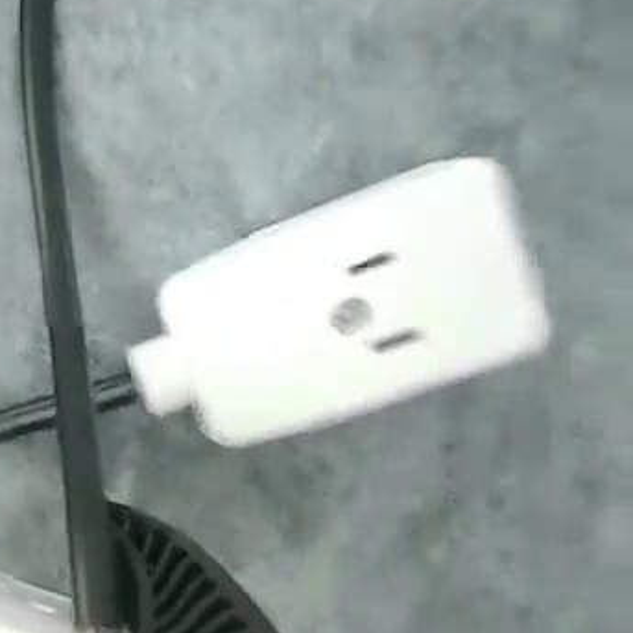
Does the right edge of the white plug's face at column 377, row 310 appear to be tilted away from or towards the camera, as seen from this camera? away
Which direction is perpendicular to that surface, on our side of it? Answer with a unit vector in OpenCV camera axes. (0.26, 0.12, -0.96)
